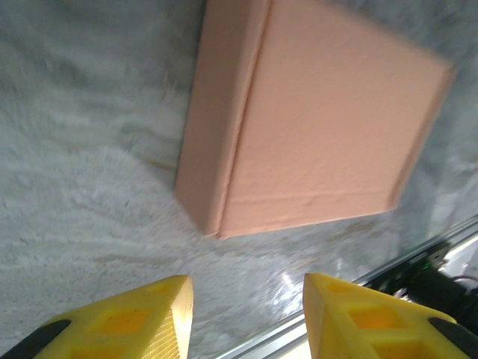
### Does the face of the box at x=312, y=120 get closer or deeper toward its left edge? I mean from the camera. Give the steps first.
Normal (right, down, forward): x=0.52, y=0.41, z=-0.75
Result: Closer

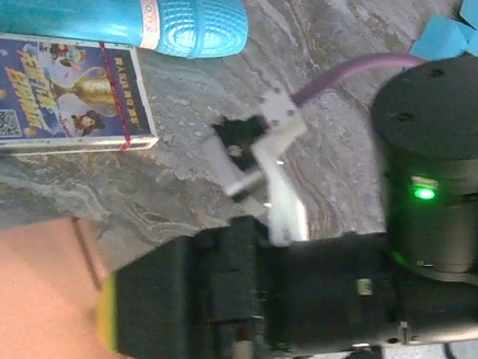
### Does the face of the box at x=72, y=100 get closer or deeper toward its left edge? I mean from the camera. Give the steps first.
Normal (right, down, forward): x=0.44, y=-0.24, z=-0.87
Result: Closer

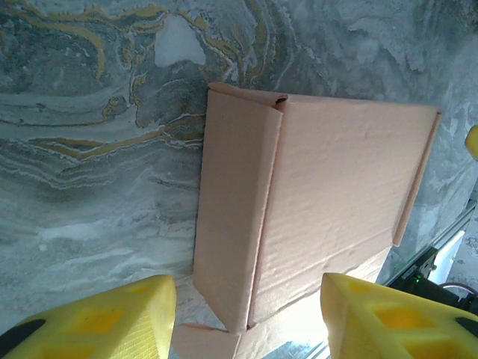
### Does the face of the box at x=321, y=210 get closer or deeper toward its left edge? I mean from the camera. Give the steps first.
Normal (right, down, forward): x=0.61, y=0.35, z=-0.72
Result: Closer

